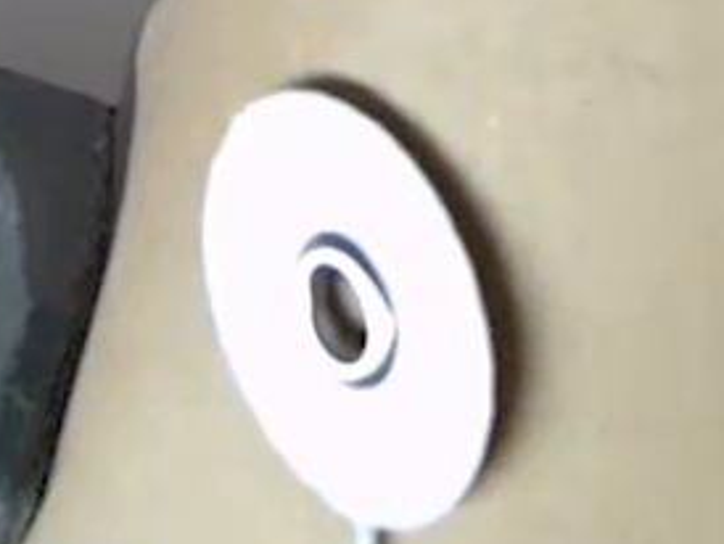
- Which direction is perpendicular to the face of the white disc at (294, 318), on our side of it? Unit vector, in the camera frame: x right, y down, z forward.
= (-0.62, 0.45, -0.64)
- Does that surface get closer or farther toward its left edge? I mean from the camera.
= Farther.
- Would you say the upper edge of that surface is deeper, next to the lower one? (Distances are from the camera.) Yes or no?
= No.
